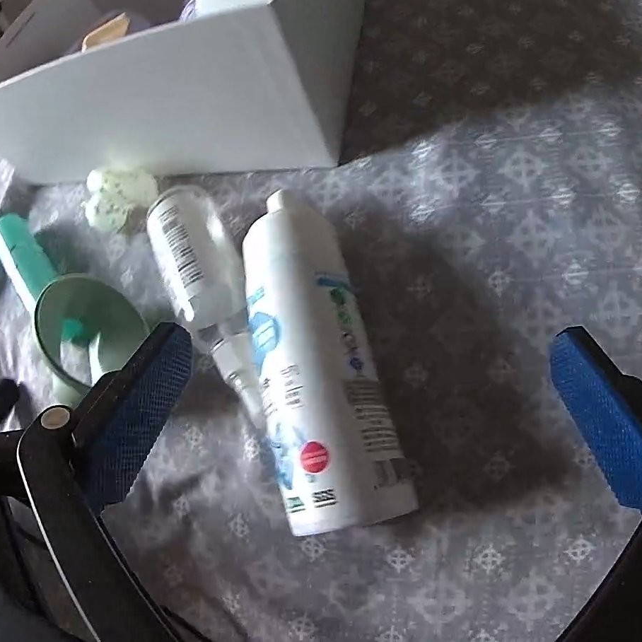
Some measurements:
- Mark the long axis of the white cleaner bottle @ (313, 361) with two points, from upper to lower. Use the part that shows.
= (276, 191) and (358, 526)
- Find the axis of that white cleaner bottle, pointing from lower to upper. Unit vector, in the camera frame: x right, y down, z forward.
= (-0.21, -0.88, 0.42)
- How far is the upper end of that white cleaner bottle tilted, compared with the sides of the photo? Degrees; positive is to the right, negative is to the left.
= -14
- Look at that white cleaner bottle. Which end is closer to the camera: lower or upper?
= lower
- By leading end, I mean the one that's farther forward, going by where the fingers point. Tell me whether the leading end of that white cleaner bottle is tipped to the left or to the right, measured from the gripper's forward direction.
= left
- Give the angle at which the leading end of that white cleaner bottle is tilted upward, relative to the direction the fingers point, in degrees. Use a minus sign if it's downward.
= 35
